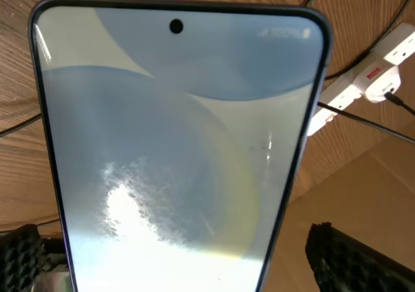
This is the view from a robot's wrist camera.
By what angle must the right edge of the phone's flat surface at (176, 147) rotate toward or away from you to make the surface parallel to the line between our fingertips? Turn it away from me by 2°.
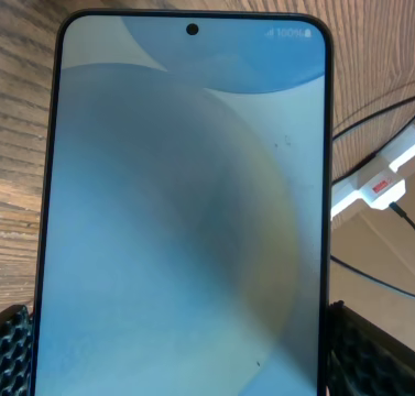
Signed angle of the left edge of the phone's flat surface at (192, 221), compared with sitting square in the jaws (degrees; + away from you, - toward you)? 2
